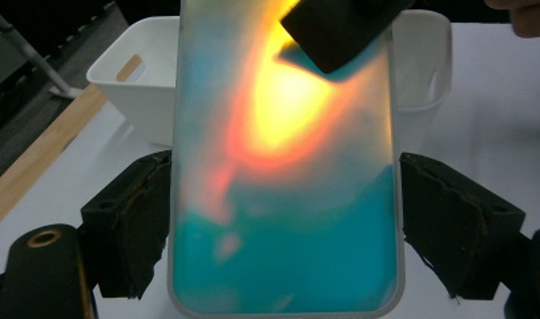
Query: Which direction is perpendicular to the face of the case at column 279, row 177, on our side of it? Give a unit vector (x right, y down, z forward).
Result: x=0.04, y=-0.18, z=-0.98
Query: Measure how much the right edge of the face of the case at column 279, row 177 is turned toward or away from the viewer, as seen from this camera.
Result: away by 4 degrees
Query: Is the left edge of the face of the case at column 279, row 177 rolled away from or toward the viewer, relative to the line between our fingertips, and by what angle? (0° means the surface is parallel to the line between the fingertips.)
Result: 0 degrees
